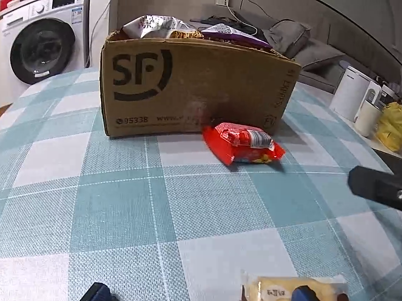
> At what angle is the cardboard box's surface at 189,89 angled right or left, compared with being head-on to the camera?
15 degrees right
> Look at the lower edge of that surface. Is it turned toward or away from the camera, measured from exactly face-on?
away from the camera
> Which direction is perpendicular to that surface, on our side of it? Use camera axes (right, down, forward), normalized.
(0.28, 0.64, -0.72)
